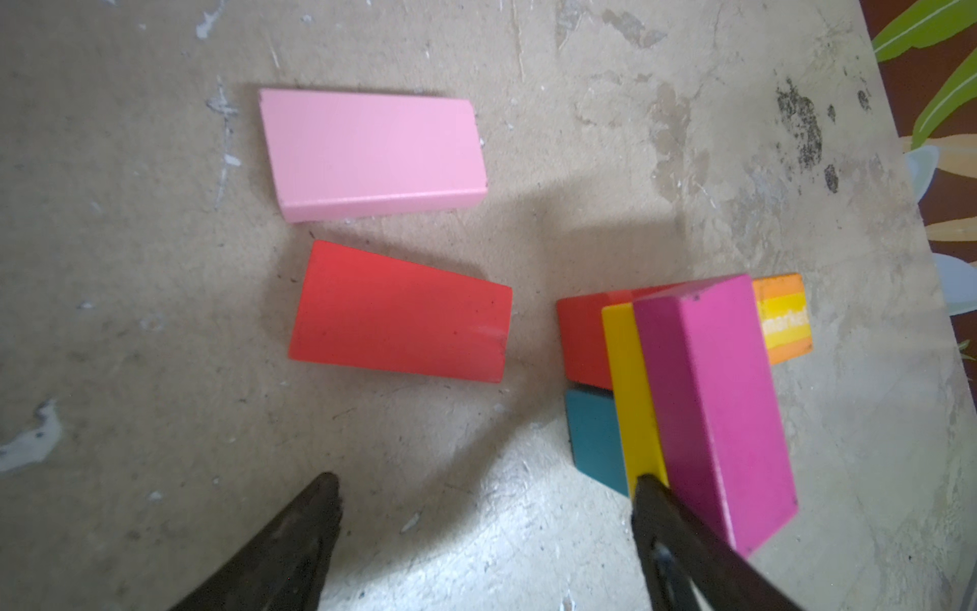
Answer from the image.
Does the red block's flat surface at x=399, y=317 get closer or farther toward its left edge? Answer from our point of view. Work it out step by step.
Normal (right, down, forward): x=0.42, y=-0.11, z=-0.90
Result: closer
